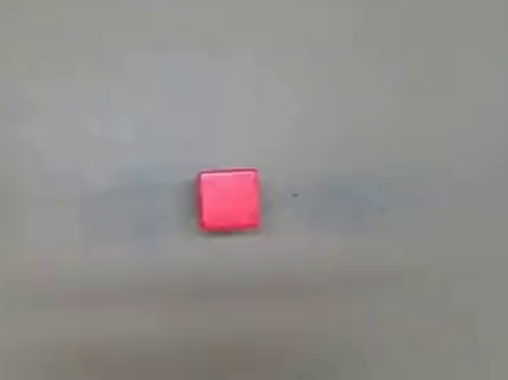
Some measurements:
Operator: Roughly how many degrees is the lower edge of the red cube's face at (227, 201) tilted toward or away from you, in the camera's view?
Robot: 5 degrees away
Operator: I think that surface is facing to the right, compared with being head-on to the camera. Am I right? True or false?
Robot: true
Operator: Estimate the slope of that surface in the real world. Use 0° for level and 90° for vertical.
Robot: 4 degrees
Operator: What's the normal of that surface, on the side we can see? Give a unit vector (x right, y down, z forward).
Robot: (0.18, 0.07, -0.98)
